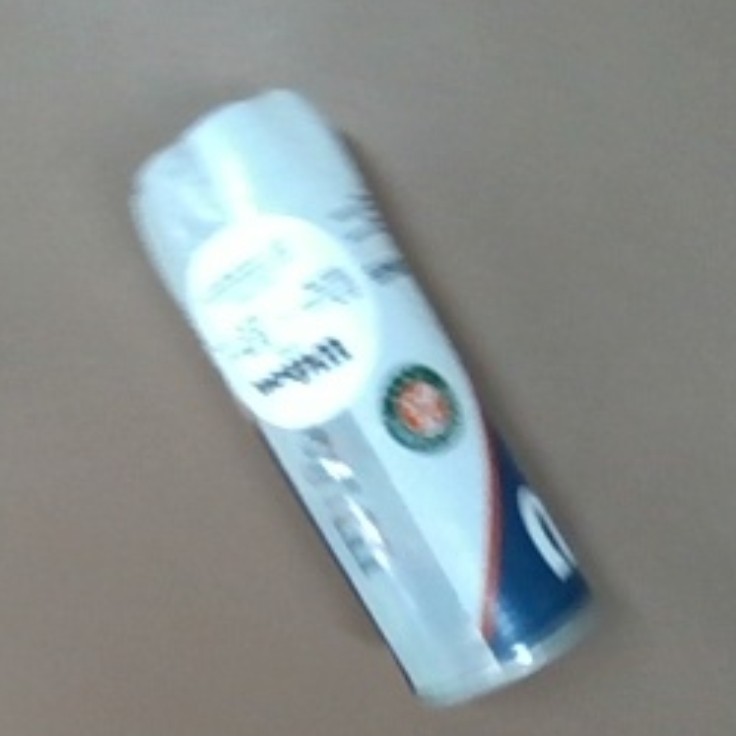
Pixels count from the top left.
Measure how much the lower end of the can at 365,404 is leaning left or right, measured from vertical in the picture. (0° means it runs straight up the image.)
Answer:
Right by 30 deg.
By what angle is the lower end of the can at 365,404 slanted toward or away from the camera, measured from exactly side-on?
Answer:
Away from the camera by 2 deg.
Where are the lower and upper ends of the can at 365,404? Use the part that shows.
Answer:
523,676 and 199,120
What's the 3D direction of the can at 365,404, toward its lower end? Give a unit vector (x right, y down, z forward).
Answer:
[0.51, 0.86, 0.01]
